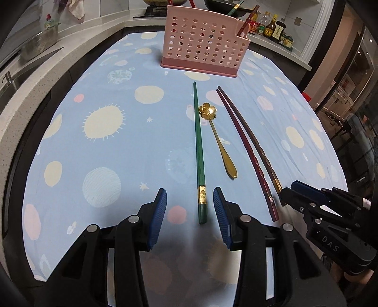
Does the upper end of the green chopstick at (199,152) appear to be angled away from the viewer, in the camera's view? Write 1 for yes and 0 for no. 1
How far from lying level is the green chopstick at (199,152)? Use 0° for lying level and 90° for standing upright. 1°.
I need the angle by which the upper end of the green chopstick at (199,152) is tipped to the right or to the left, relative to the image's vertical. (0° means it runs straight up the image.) 4° left.
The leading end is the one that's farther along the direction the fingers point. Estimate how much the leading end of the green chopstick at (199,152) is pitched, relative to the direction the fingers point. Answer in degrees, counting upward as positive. 43
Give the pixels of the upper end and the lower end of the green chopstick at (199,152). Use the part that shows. (194,81) and (203,223)
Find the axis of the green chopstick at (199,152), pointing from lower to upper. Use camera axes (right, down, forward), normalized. x=-0.01, y=-0.85, z=0.53
